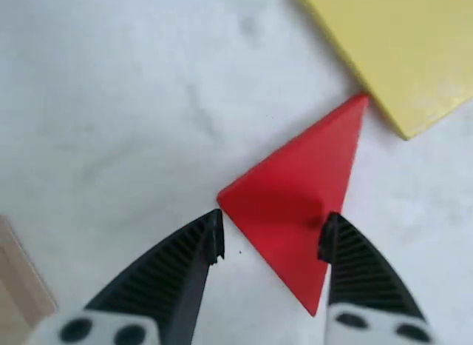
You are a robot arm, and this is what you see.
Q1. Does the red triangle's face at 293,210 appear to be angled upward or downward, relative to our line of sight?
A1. down

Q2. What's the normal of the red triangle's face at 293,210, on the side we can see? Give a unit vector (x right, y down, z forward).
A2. x=-0.04, y=0.38, z=-0.92

